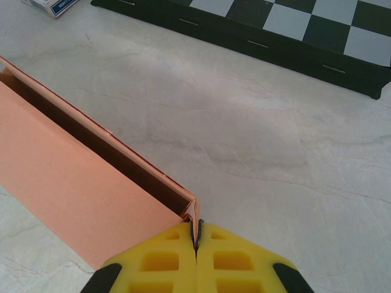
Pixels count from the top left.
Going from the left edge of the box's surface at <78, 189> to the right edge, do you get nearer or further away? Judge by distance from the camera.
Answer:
nearer
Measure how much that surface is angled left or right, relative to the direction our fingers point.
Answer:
5° left
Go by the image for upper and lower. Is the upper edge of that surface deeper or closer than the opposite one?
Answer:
deeper
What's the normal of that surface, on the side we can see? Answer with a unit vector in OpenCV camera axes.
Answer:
x=-0.07, y=-0.28, z=-0.96
